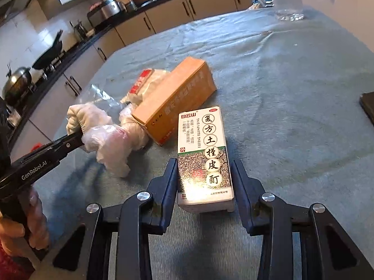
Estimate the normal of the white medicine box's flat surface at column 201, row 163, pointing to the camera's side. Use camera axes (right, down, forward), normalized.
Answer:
x=-0.25, y=-0.48, z=-0.84
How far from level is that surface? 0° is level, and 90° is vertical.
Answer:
9 degrees
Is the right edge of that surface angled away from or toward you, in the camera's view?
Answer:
toward me
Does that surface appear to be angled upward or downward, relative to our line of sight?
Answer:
upward
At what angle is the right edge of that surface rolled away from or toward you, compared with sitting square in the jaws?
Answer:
toward me by 10 degrees
